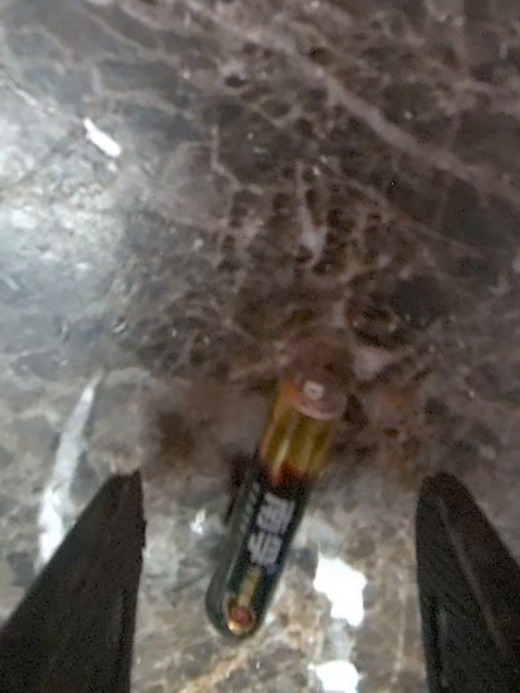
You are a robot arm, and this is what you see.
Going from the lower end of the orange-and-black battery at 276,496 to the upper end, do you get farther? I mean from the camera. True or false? false
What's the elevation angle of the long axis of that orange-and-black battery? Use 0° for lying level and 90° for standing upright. 9°
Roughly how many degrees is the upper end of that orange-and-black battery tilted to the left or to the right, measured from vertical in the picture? 20° right
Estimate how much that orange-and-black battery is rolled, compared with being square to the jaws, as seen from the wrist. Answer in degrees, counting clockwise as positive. 21
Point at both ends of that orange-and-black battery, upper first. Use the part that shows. 320,376 and 225,634
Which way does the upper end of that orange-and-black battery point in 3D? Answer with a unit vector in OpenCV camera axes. [0.33, -0.85, -0.41]
